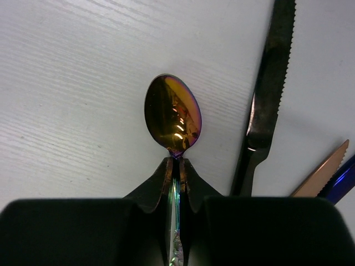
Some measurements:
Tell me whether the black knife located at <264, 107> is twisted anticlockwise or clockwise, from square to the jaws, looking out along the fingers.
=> Clockwise
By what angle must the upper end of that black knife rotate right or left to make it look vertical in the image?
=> Turn it 14° left
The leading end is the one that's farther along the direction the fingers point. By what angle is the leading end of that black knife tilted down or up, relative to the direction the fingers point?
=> 56° up
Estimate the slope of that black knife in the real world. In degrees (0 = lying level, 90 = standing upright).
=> 1°
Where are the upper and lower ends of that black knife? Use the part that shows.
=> <290, 0> and <241, 198>
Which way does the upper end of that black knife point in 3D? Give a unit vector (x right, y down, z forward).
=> (0.14, -0.95, -0.26)
